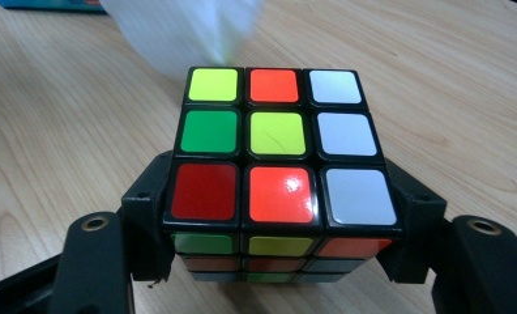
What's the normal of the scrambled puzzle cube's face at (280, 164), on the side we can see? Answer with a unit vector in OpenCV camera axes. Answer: [0.05, -0.53, -0.85]
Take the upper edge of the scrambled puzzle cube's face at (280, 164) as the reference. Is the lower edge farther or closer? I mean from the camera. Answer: closer
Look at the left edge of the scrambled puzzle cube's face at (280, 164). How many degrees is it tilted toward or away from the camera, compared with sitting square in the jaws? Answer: away from the camera by 1 deg
